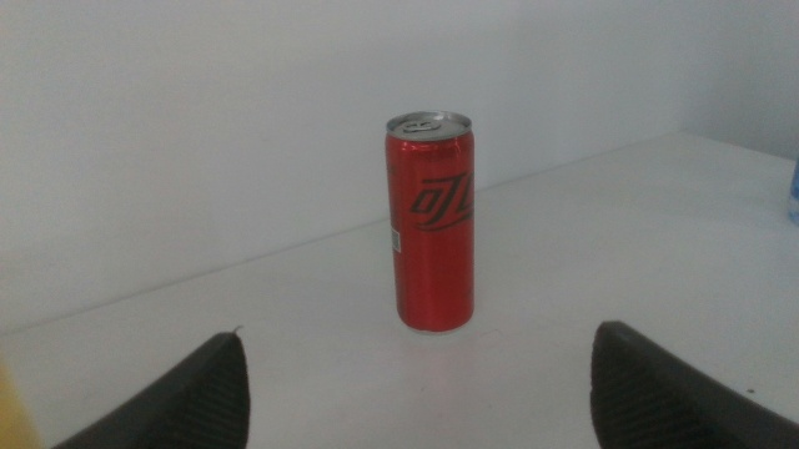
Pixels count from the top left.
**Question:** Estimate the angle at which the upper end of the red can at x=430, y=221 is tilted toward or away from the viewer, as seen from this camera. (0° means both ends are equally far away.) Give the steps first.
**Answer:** Ends: upper x=425, y=111; lower x=436, y=331
Axis, lower to upper (right, down, forward): x=-0.07, y=-0.86, z=-0.50
Result: Toward the viewer by 31°

